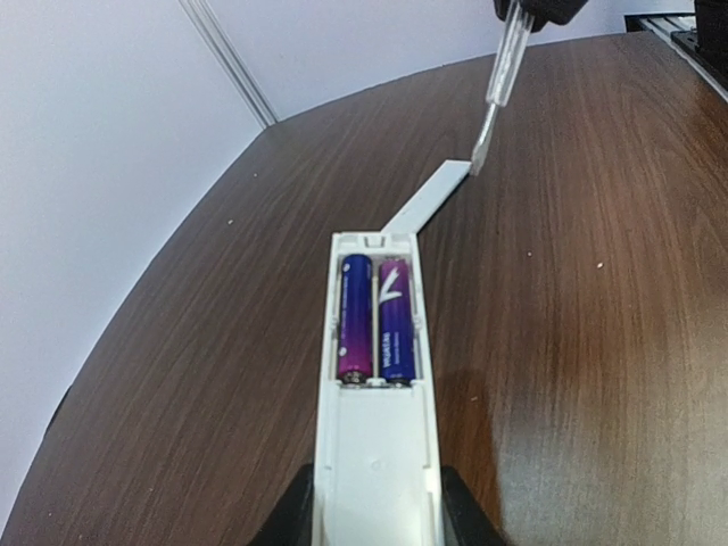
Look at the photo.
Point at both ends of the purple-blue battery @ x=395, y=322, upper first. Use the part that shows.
x=391, y=259 and x=398, y=384
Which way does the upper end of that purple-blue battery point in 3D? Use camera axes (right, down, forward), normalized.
x=0.01, y=-0.73, z=0.68
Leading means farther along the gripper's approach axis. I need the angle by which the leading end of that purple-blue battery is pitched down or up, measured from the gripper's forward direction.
Up by 24 degrees.
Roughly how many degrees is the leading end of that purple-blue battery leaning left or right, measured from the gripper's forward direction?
Left by 1 degree.
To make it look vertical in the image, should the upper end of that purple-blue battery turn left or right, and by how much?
Turn it right by 3 degrees.
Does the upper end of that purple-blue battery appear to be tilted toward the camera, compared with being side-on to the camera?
No.
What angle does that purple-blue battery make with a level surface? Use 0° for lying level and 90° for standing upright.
4 degrees.
